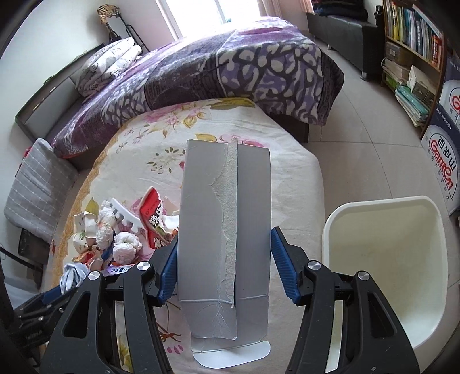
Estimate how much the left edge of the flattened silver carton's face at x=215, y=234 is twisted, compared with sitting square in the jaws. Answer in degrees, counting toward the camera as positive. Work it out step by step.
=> Normal (right, down, forward): x=0.15, y=-0.27, z=-0.95
Line between the fingertips: x=1.00, y=0.00, z=0.00
Result: 9
